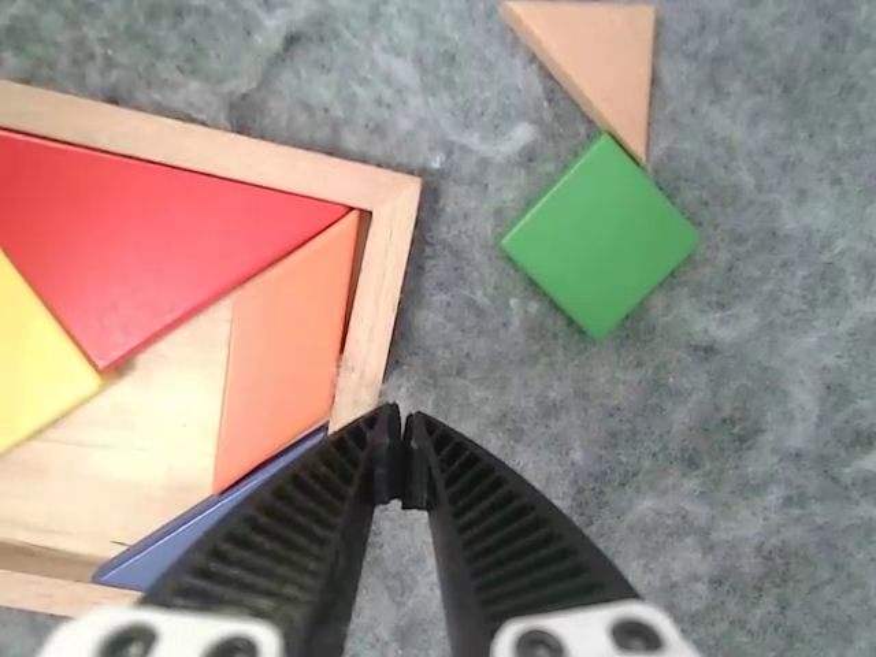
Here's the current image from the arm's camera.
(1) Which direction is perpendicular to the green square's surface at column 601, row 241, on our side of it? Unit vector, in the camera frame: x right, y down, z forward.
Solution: (0.06, 0.17, -0.98)
